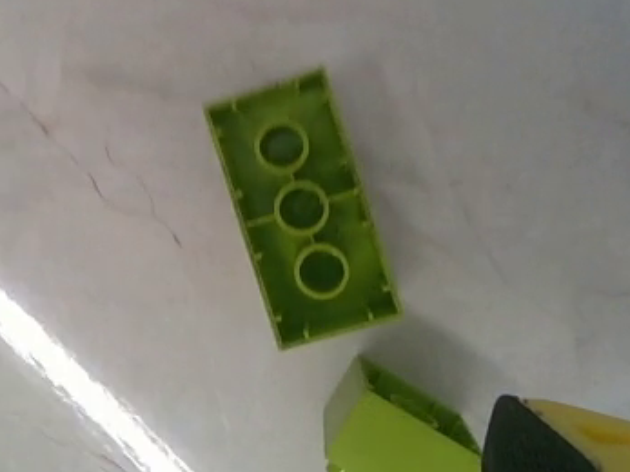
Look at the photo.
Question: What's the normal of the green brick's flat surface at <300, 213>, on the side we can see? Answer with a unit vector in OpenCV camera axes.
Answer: (-0.03, 0.09, -1.00)

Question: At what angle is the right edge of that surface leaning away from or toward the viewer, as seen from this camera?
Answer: 3° toward

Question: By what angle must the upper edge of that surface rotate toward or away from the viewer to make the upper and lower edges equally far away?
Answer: turn it 4° away from the viewer

